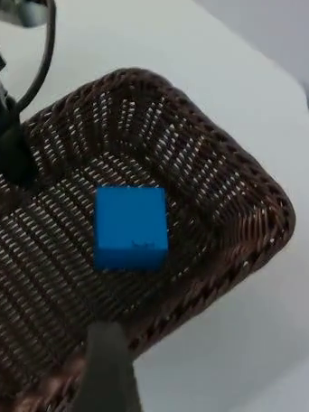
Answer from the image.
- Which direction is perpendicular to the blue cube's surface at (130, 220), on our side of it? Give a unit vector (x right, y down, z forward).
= (0.17, -0.57, -0.81)
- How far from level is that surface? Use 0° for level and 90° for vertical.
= 6°
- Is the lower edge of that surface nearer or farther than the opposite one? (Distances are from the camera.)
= nearer
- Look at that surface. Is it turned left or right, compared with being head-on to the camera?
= right
